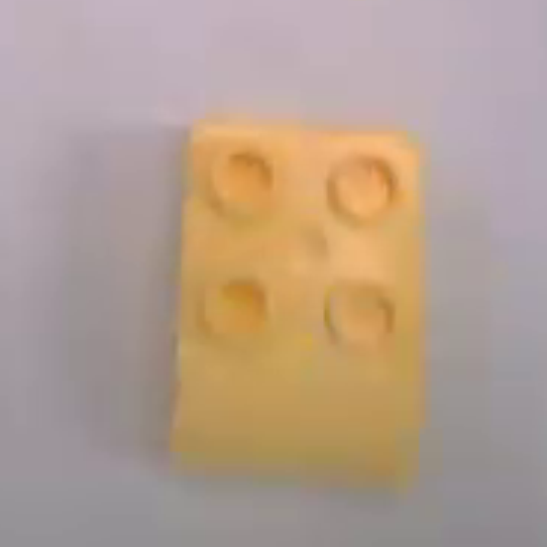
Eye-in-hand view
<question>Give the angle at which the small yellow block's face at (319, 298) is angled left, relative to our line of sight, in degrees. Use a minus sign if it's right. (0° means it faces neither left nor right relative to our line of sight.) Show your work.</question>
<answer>Normal (right, down, forward): x=0.08, y=0.08, z=-0.99
Result: -7</answer>
